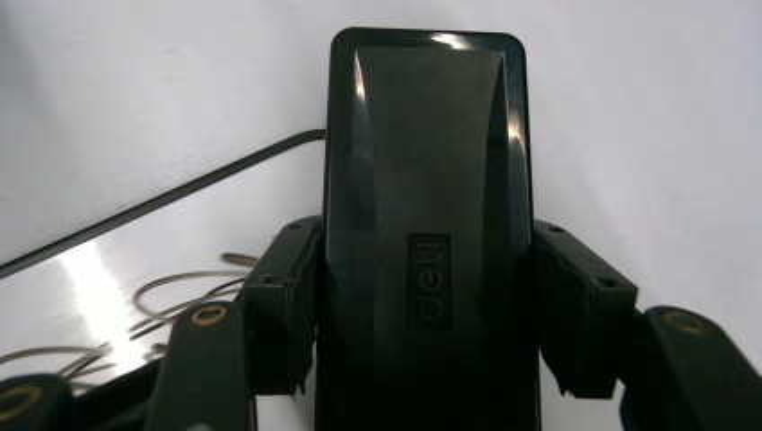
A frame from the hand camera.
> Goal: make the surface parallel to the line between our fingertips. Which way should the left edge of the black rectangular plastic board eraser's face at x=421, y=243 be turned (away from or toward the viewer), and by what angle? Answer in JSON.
{"turn": "away", "degrees": 1}
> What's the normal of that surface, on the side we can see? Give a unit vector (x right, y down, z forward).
[0.03, -0.13, -0.99]
